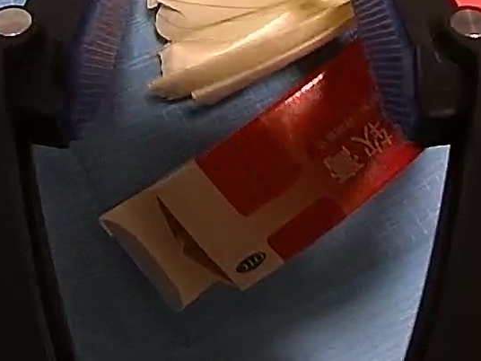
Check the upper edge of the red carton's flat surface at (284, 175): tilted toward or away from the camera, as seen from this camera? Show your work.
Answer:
Normal (right, down, forward): (0.09, 0.19, -0.98)
Result: toward
